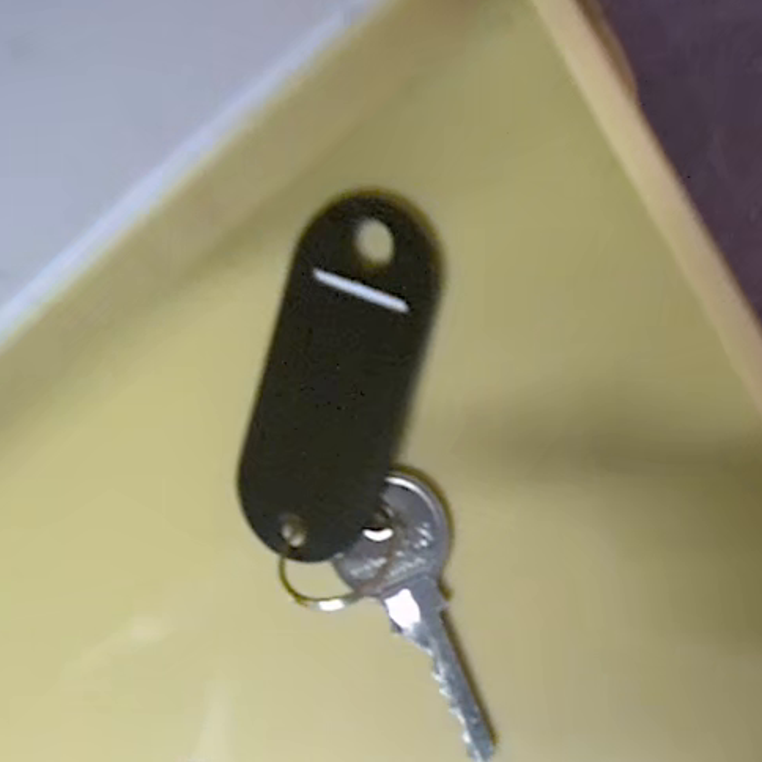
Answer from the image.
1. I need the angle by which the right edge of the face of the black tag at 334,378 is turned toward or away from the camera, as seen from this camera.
toward by 20°
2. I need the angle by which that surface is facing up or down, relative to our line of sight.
up by 1°
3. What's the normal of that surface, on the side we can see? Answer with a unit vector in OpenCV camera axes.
[-0.30, -0.01, -0.95]
